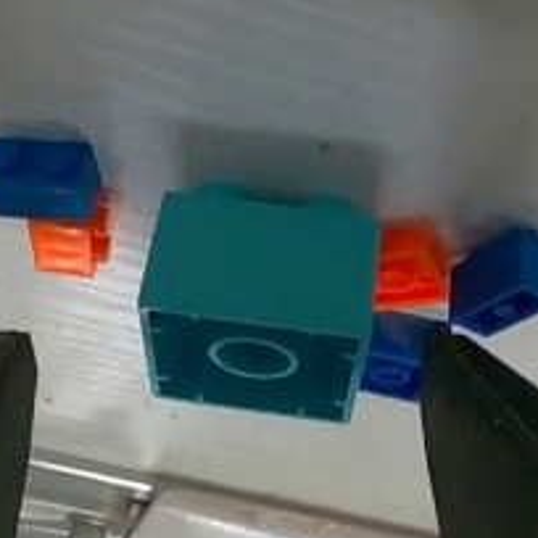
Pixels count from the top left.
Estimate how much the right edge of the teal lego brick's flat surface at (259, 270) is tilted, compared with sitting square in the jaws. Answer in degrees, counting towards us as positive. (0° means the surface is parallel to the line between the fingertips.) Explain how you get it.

Normal (right, down, forward): (0.02, -0.51, -0.86)
Line between the fingertips: (1.00, -0.01, 0.03)
Result: 1

